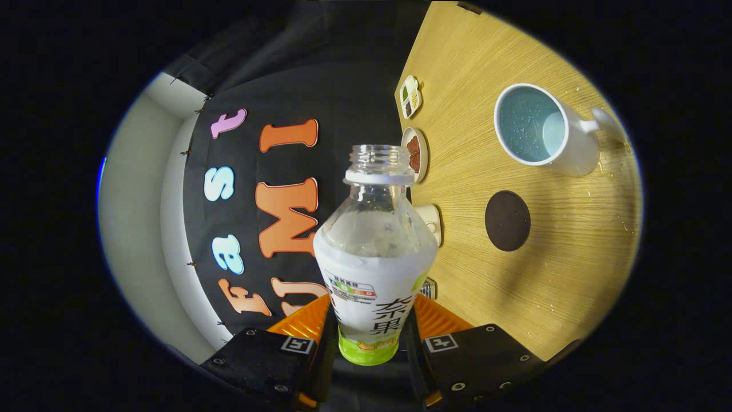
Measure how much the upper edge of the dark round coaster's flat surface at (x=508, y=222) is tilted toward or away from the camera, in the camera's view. toward by 2°
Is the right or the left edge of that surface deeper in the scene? left
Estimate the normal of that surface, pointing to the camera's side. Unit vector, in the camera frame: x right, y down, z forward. (-0.97, -0.01, -0.23)
